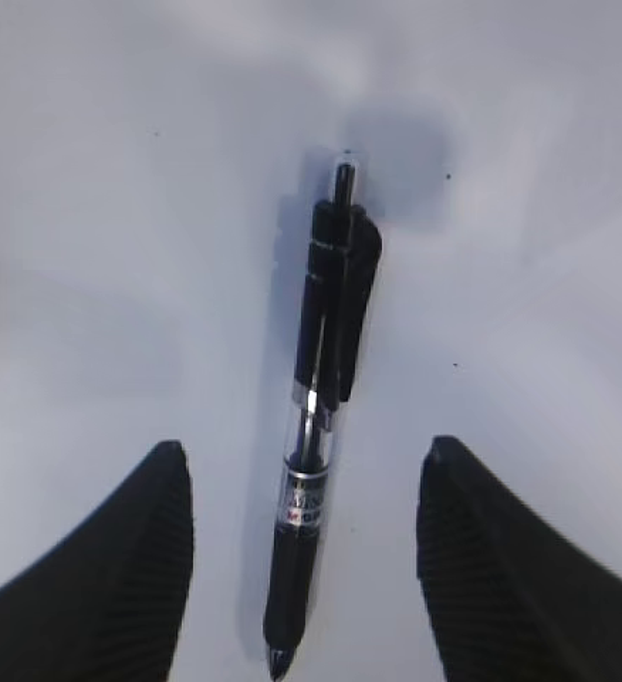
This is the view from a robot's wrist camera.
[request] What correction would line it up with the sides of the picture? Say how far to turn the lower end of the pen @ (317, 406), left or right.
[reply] turn it 9 degrees right
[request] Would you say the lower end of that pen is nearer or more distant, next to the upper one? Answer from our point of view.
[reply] more distant
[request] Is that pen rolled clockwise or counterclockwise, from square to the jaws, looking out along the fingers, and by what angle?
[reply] 7 degrees clockwise
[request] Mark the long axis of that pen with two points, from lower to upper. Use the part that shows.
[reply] (274, 679) and (356, 161)
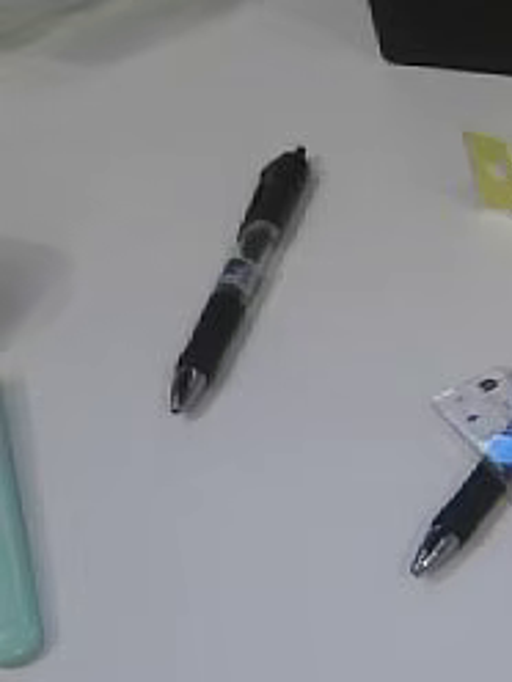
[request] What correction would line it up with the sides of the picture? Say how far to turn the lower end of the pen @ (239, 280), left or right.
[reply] turn it 25 degrees right
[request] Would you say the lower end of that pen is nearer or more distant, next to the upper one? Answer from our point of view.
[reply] nearer
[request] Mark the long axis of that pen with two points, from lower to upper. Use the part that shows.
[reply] (176, 413) and (301, 148)
